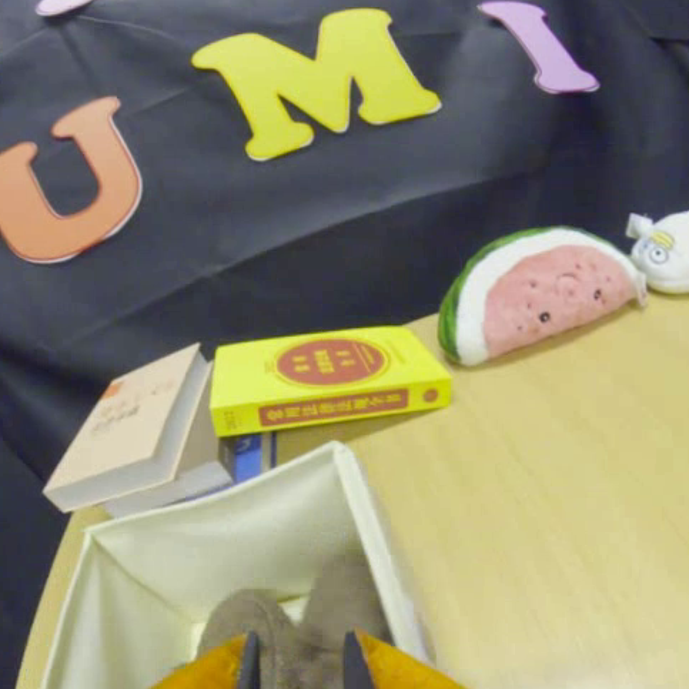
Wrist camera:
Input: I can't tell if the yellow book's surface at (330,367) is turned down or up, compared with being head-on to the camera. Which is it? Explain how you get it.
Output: Normal (right, down, forward): (-0.02, -0.89, -0.45)
Result: up
